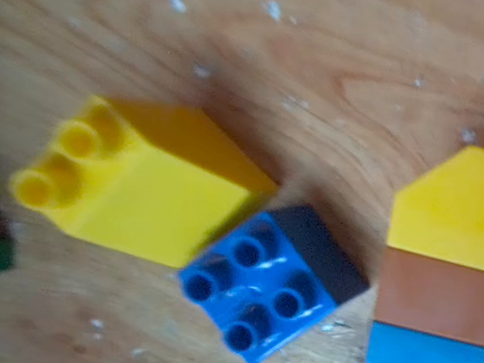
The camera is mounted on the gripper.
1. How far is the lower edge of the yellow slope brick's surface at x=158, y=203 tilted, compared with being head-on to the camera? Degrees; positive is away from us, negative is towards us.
33
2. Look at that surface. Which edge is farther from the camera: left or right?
Left
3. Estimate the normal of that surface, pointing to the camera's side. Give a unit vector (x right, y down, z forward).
x=-0.13, y=0.50, z=-0.86
